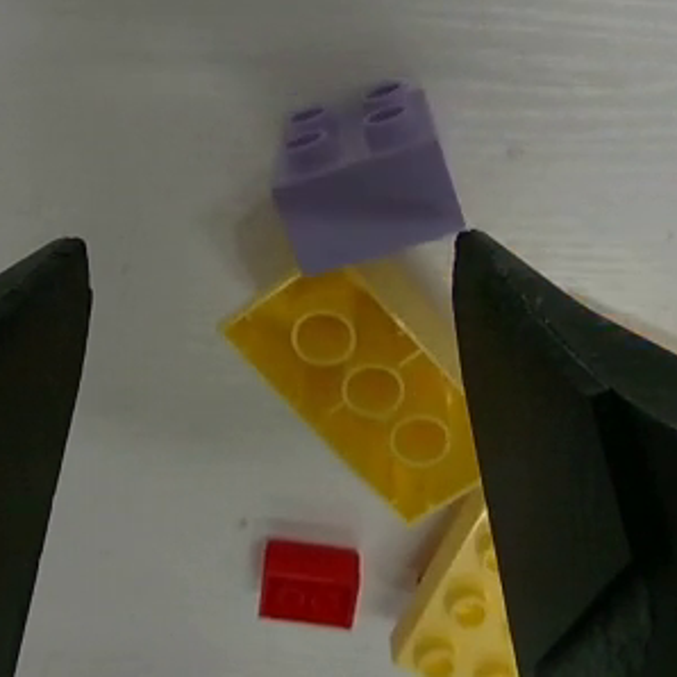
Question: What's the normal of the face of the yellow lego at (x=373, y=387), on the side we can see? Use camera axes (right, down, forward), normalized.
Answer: x=0.14, y=0.48, z=-0.87

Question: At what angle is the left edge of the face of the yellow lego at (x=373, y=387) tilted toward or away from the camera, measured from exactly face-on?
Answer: 11° toward the camera

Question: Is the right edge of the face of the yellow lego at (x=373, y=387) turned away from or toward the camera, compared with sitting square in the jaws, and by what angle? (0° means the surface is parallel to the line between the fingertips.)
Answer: 6° away from the camera

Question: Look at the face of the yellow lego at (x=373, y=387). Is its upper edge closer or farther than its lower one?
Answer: Closer

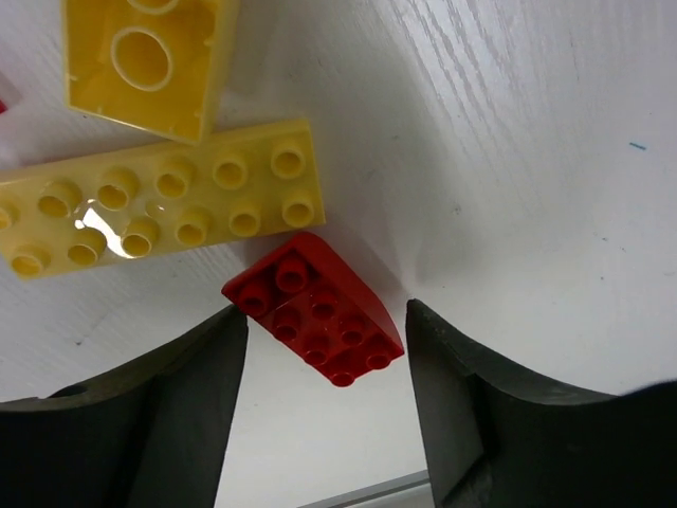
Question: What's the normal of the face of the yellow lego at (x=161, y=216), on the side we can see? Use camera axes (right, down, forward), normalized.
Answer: x=0.13, y=0.56, z=-0.82

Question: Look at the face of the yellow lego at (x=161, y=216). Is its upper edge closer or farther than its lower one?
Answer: Closer

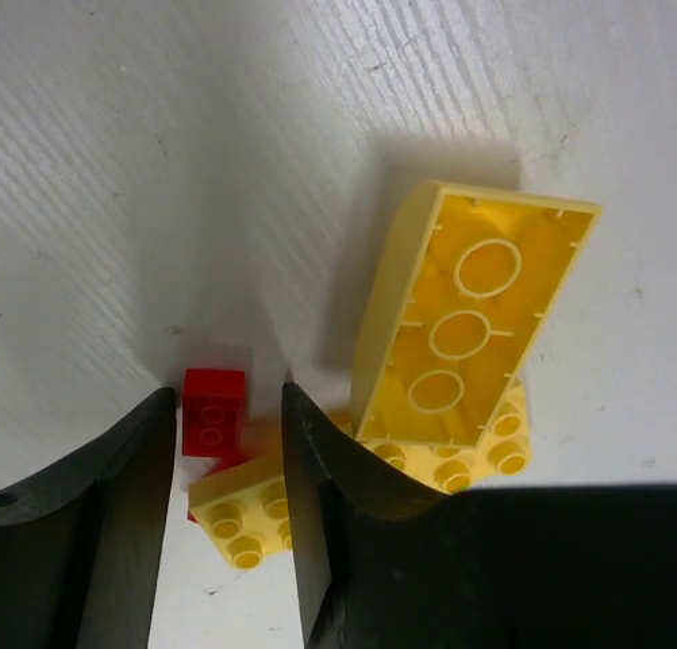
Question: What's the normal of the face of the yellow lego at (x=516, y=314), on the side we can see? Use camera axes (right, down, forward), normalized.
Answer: x=0.07, y=0.54, z=-0.84

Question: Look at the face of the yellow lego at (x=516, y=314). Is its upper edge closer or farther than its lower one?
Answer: Closer

